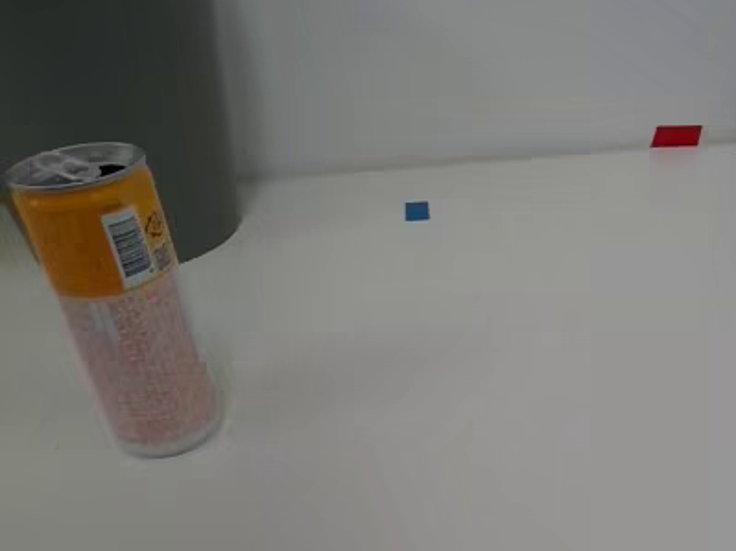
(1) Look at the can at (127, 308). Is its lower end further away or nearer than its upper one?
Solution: further away
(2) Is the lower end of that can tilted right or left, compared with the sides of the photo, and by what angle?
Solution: right by 21°
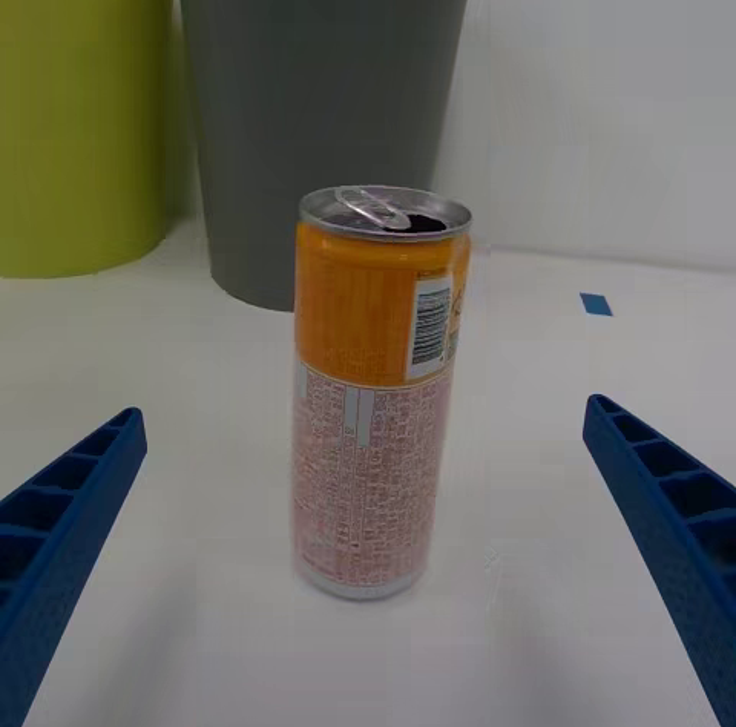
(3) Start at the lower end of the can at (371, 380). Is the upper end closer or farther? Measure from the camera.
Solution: closer
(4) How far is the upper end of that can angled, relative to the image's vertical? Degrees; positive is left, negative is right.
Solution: -3
